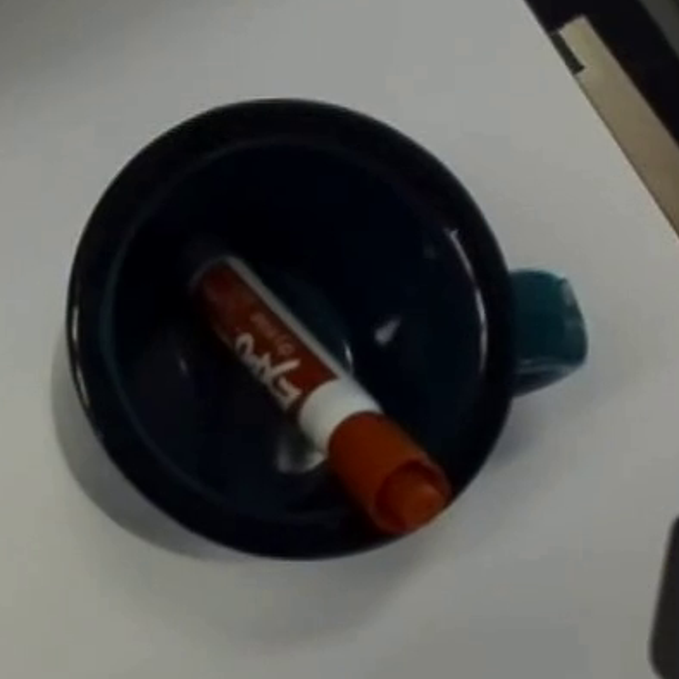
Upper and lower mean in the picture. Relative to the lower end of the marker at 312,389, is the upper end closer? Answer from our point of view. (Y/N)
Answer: N
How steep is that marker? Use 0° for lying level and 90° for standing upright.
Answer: 37°
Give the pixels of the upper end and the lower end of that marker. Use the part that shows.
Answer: 200,259 and 427,523
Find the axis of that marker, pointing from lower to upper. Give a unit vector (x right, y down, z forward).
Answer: [-0.53, -0.59, 0.61]
